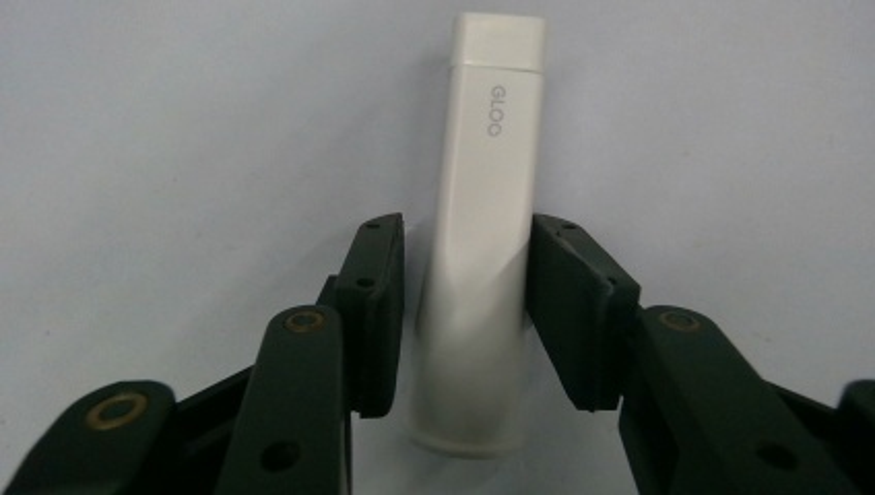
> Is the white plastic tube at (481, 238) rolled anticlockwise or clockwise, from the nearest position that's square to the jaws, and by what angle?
Clockwise by 5°
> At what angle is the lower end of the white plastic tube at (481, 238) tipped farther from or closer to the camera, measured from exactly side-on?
Closer by 2°
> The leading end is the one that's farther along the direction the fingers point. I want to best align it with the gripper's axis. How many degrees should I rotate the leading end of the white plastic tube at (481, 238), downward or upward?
Turn it down by 72°
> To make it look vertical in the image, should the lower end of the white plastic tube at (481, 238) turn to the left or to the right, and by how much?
Turn it right by 5°
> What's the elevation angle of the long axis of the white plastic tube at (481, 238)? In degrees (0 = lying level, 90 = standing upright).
1°
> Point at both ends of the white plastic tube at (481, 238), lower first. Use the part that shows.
(461, 455) and (502, 16)
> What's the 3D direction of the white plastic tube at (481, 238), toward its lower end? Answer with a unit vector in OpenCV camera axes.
[-0.09, 1.00, 0.00]
